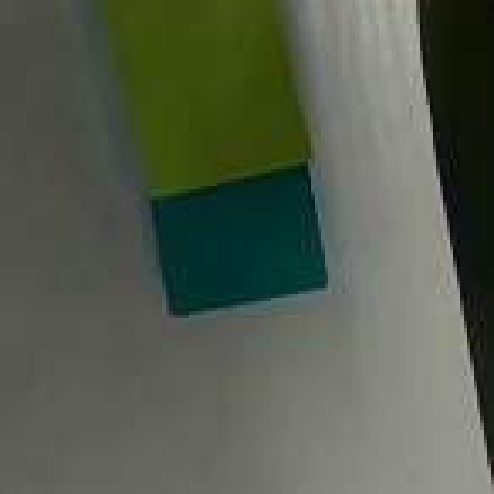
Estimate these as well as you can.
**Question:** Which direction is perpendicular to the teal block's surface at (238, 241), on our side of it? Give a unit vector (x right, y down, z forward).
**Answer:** x=0.10, y=0.43, z=-0.90

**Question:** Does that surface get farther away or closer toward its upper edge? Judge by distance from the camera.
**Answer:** closer

